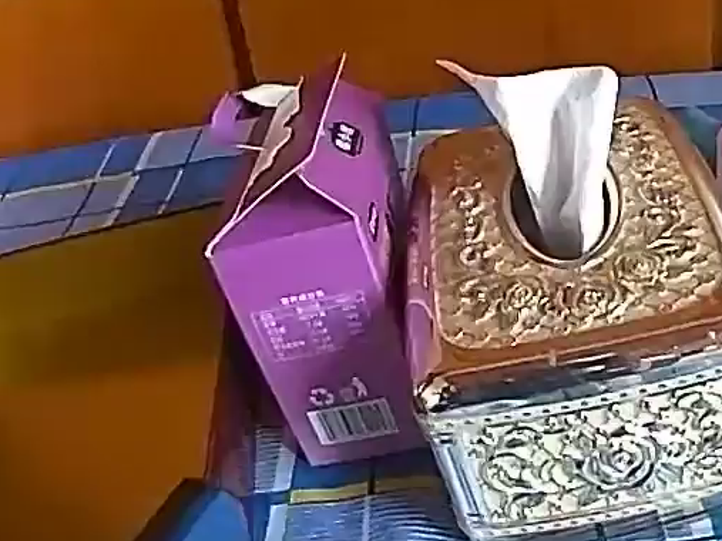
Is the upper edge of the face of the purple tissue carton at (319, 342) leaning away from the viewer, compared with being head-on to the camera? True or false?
false
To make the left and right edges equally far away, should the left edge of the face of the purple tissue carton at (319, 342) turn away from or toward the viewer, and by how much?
turn it toward the viewer by 5 deg
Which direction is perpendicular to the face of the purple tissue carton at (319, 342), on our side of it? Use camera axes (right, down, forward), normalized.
[-0.04, 0.57, -0.82]
